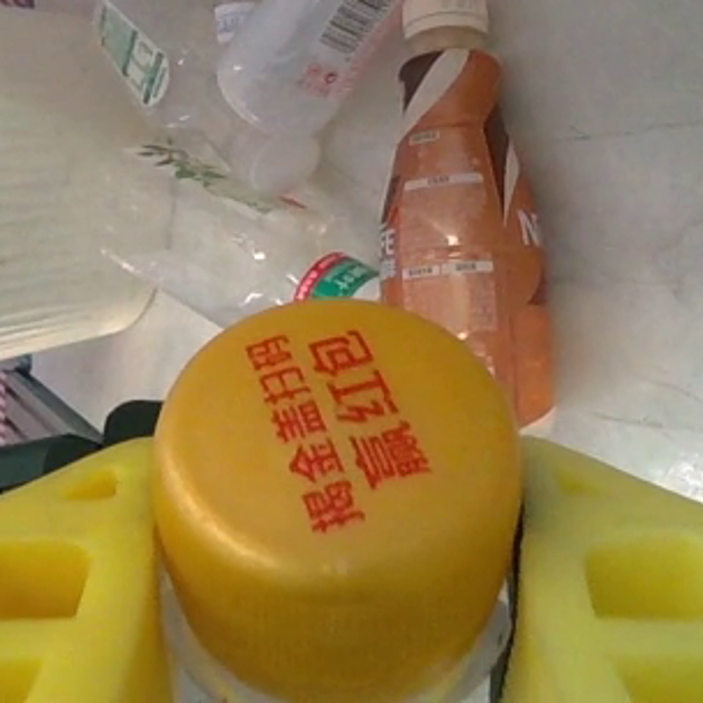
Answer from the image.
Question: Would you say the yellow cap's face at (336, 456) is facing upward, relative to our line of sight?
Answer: yes

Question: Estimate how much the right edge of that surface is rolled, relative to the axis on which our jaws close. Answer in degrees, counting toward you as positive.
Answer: 0

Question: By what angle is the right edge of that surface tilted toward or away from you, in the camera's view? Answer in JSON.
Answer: {"direction": "none", "degrees": 0}

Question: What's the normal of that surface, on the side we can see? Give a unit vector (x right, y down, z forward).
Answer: [0.01, -0.60, -0.80]

